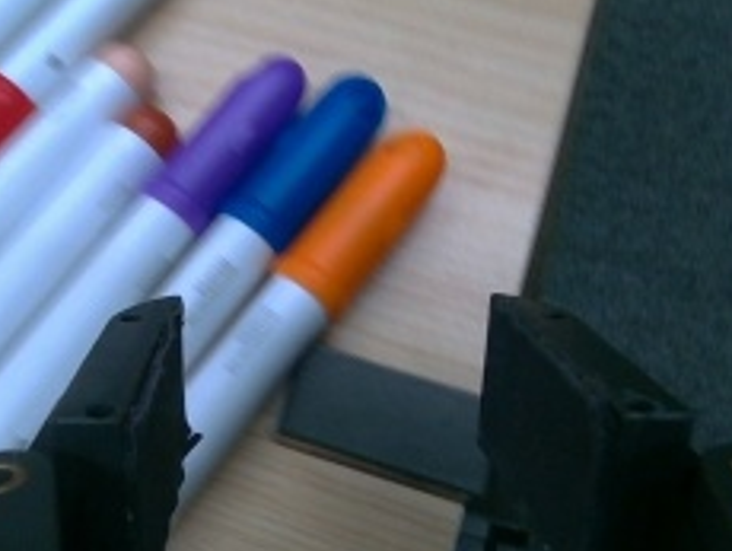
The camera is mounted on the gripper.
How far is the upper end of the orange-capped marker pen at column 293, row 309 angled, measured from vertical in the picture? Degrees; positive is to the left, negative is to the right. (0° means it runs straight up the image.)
-38
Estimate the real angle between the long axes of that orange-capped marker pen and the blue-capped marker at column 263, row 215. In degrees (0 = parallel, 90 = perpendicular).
1°
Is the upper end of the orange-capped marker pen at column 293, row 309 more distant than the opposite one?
yes
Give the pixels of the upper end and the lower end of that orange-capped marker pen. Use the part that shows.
column 428, row 133 and column 158, row 484
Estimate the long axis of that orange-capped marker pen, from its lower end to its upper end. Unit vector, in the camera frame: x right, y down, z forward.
[0.55, -0.74, 0.39]
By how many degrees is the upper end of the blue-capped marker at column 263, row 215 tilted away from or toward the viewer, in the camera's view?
23° away
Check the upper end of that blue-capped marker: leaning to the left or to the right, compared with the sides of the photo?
right
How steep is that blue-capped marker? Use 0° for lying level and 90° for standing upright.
2°
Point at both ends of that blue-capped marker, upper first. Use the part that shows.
column 372, row 82 and column 159, row 344
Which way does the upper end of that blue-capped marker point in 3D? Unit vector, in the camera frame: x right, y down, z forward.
[0.54, -0.75, 0.39]
